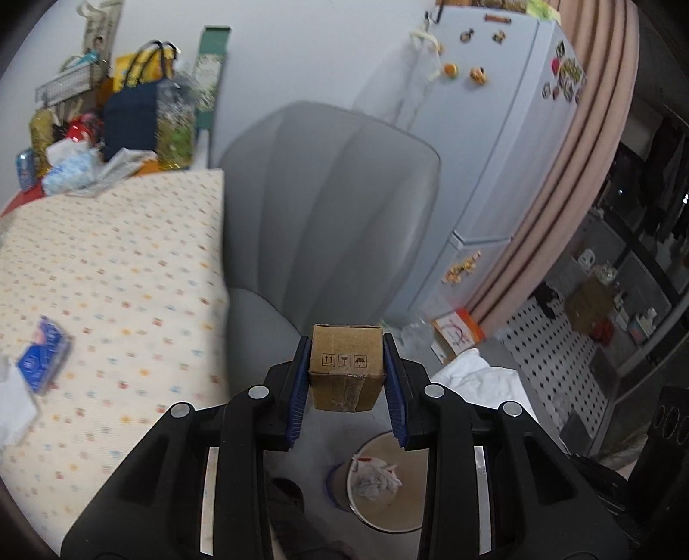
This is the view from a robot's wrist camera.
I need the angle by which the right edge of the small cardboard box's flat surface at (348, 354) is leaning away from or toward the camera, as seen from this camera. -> Away by 1°
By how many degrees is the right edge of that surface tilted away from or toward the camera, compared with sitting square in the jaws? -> Toward by 1°
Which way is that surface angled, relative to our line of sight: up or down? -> Up
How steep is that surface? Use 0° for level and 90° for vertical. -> 16°
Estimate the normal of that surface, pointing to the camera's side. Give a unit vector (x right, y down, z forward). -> [0.00, -0.62, -0.78]
